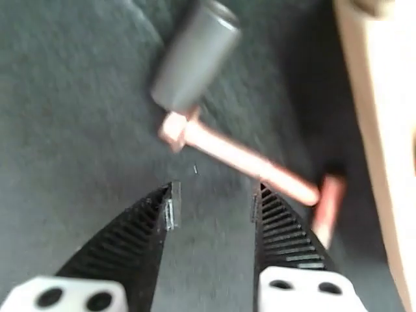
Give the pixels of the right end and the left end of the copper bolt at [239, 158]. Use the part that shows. [318, 199] and [164, 118]
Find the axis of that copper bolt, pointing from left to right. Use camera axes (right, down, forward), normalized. x=0.88, y=0.45, z=0.17
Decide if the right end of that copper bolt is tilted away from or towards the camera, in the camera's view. Away
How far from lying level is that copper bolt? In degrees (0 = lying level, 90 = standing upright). 3°
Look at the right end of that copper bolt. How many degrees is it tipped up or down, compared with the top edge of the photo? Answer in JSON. {"direction": "down", "degrees": 28}
